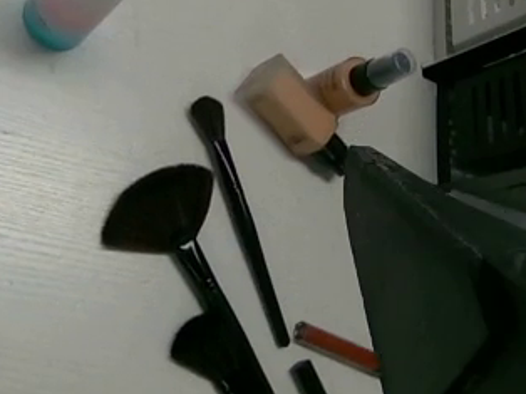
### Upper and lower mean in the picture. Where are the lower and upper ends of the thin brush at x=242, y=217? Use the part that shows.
x=285, y=346 and x=201, y=97

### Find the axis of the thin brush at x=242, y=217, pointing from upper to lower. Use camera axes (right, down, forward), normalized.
[0.32, 0.95, 0.06]

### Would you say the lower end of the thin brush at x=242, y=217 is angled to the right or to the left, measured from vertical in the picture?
To the right.

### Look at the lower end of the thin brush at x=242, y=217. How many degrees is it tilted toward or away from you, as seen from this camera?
4 deg away from me.

